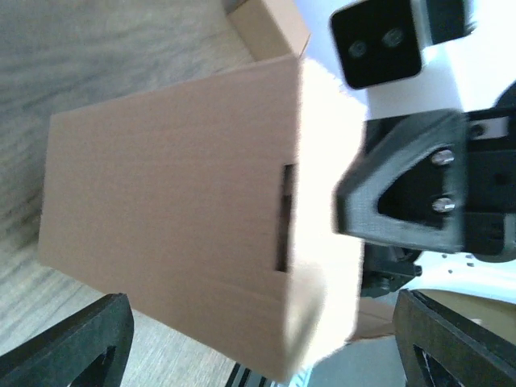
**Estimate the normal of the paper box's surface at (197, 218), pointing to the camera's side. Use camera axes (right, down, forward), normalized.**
x=-0.61, y=-0.04, z=-0.79

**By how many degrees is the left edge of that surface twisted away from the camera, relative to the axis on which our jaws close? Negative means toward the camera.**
37

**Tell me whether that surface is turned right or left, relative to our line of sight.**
Left

